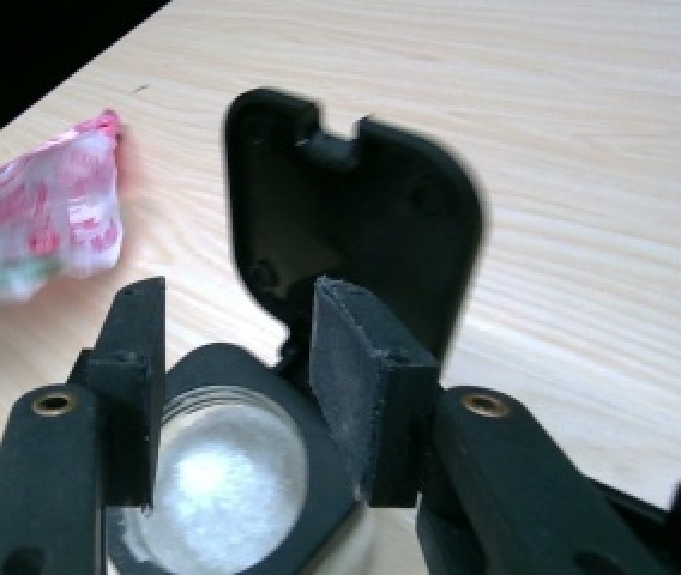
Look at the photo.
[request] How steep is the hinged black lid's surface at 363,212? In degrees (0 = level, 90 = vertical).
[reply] 78°.
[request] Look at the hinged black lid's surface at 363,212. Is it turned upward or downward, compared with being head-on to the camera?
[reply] Down.
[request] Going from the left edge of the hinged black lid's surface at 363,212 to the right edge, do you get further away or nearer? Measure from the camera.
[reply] Nearer.
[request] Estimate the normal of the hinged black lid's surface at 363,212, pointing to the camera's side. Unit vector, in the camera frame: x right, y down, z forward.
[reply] x=-0.64, y=0.51, z=-0.58
